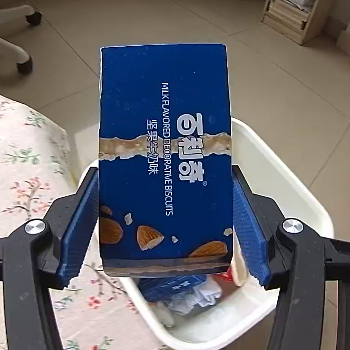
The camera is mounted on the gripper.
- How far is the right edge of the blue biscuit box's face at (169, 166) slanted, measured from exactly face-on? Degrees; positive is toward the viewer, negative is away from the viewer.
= -1
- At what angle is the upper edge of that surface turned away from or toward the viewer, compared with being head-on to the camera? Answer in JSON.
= {"direction": "toward", "degrees": 2}
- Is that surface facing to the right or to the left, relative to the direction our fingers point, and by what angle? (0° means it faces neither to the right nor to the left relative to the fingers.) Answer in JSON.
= {"direction": "left", "degrees": 1}
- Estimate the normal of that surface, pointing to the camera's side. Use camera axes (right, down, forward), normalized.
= x=0.03, y=0.07, z=-1.00
